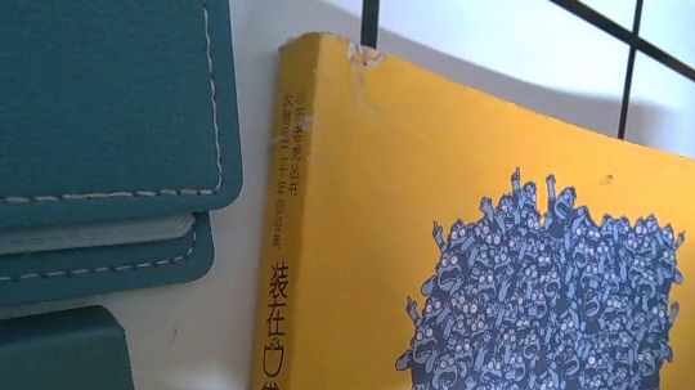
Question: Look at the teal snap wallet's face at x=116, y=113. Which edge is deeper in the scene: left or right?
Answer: right

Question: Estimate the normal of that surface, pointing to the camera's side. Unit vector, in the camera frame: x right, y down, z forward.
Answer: (0.53, 0.08, -0.84)

